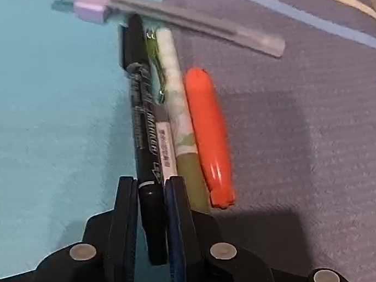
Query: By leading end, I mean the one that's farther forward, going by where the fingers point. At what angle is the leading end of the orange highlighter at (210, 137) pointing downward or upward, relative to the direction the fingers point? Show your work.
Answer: Ends: upper (195, 67); lower (224, 207)
Axis, lower to upper (right, down, forward): (-0.16, -0.91, 0.39)
Fingers: (-0.11, -0.37, 0.92)
Result: up by 44°
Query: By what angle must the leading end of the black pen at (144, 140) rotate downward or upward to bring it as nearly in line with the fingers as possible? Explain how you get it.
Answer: Ends: upper (131, 14); lower (159, 265)
Axis, lower to upper (right, down, forward): (-0.17, -0.84, 0.52)
Fingers: (-0.11, -0.37, 0.92)
Result: turn it down by 35°
